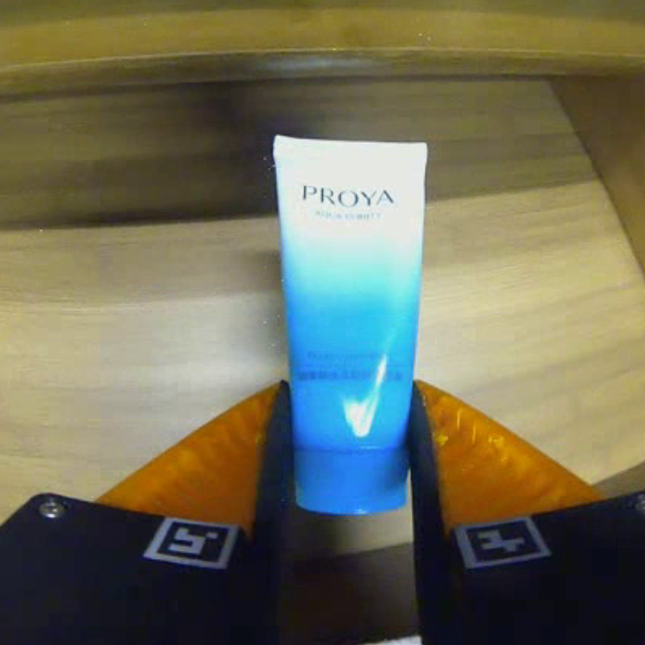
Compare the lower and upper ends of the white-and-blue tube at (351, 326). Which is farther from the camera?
lower
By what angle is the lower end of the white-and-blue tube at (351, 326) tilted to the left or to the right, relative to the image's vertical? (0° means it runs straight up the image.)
1° right
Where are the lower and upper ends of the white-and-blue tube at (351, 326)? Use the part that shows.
(354, 515) and (348, 135)
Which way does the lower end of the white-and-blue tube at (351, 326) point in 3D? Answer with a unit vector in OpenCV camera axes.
x=0.02, y=0.95, z=0.32
